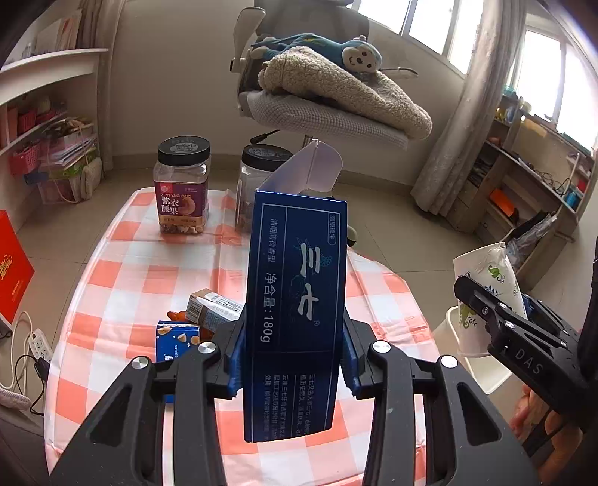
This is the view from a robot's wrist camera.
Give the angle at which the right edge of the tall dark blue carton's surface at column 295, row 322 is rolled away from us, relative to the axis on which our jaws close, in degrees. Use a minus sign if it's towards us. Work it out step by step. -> Normal (right, down, forward): x=0.20, y=-0.12, z=-0.97
Line between the fingertips: x=1.00, y=0.01, z=0.03
Result: 9
